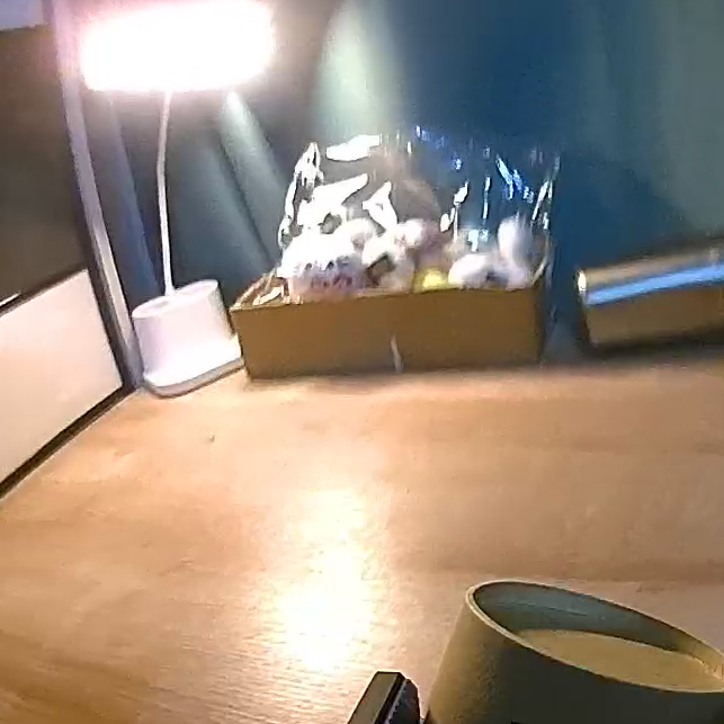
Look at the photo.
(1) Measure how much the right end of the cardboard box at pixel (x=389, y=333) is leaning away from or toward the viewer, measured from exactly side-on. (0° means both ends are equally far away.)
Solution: 22° toward the viewer
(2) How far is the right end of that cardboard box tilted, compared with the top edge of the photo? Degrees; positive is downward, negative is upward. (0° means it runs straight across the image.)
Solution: -4
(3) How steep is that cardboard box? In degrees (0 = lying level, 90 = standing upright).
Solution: 1°
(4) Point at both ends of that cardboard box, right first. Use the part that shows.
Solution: (x=547, y=325) and (x=232, y=348)
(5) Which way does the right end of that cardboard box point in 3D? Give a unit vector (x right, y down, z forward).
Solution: (0.92, -0.05, -0.40)
